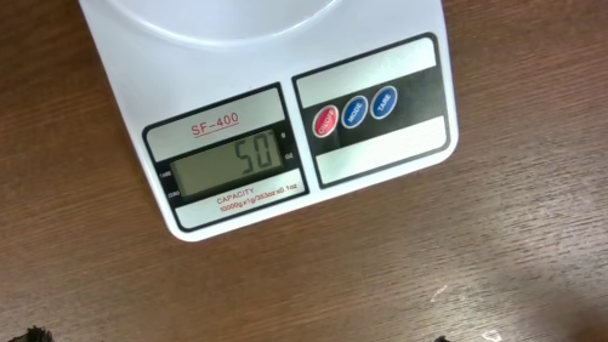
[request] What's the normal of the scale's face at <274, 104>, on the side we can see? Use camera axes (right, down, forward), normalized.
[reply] x=0.20, y=0.20, z=-0.96
